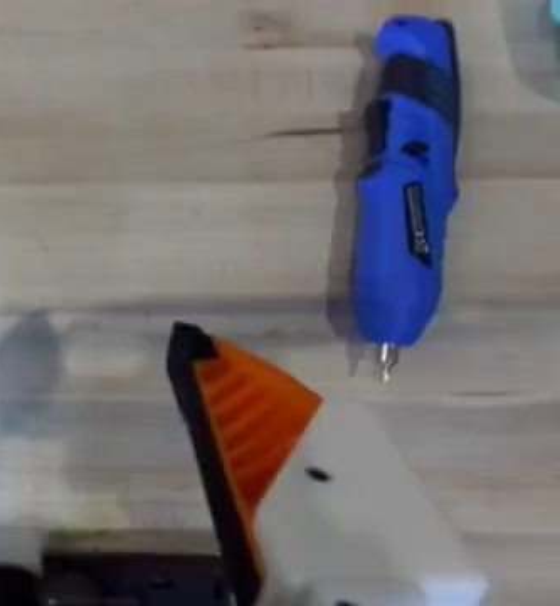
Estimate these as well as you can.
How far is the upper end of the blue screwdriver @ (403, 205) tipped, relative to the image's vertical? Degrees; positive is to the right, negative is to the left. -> 7
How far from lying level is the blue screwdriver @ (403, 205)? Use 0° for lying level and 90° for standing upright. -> 1 deg
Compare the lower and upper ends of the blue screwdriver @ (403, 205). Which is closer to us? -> the lower end
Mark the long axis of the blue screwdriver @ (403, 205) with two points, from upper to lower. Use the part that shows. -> (426, 12) and (381, 380)
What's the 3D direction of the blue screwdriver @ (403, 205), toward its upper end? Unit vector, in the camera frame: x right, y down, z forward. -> (0.13, -0.99, 0.10)
